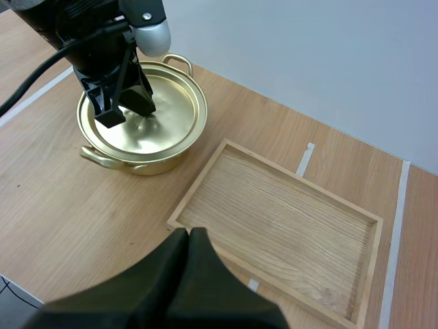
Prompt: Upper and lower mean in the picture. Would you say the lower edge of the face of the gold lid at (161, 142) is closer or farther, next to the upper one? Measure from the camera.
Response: closer

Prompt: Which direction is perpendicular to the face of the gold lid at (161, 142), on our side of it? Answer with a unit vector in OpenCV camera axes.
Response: [0.13, -0.51, -0.85]

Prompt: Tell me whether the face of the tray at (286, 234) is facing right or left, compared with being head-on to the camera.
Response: right

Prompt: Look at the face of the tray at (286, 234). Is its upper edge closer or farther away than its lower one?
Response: farther away

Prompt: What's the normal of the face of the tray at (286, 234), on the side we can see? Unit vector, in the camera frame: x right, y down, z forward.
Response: [0.11, -0.50, -0.86]

